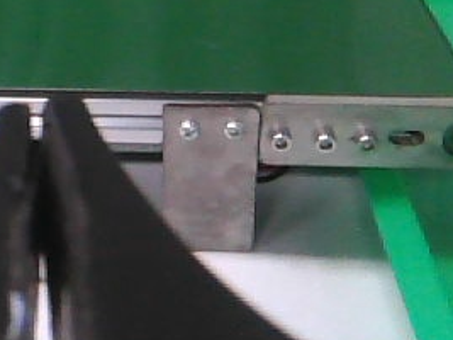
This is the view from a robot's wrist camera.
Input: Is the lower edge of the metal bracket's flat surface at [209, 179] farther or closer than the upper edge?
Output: farther
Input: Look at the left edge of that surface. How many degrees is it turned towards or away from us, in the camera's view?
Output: 2° towards us
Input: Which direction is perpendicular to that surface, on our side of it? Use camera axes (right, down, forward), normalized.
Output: (0.04, 0.68, -0.74)
